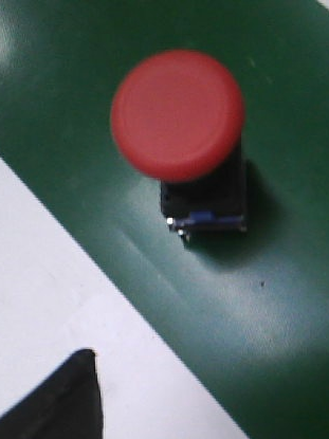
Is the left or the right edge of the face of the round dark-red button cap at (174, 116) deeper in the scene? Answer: Left.
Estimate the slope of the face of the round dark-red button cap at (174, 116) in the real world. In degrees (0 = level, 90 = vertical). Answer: 3 degrees.
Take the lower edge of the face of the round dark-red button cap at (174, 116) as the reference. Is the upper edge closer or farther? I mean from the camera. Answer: Farther.
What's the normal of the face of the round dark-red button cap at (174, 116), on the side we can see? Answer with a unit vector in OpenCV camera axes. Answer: [-0.23, -0.22, -0.95]
